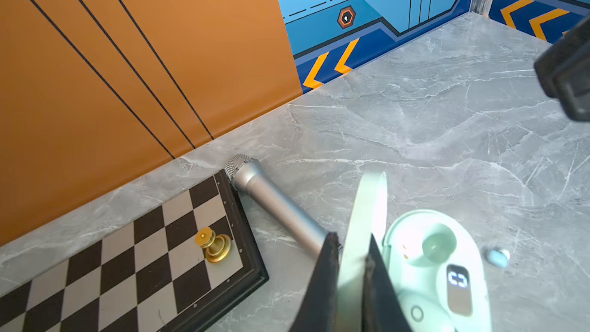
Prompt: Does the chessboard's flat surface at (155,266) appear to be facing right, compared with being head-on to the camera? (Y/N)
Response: N

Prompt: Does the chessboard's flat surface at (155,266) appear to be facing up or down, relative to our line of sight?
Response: Up.

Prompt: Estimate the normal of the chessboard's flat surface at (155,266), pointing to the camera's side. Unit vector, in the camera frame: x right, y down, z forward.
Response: [-0.24, -0.55, -0.80]

